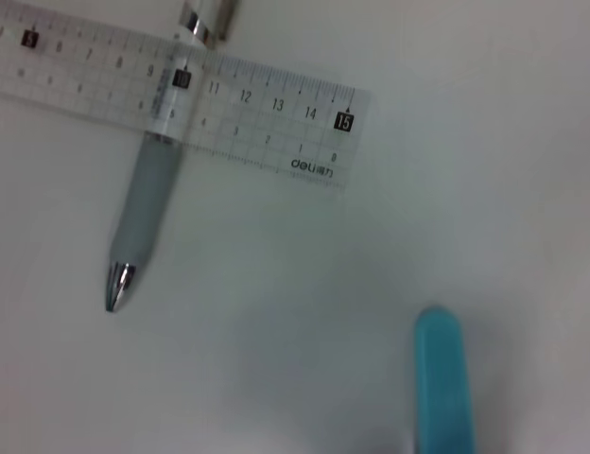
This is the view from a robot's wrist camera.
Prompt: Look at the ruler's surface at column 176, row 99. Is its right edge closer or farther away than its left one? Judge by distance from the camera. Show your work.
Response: Normal (right, down, forward): x=-0.16, y=-0.05, z=-0.99
Result: closer

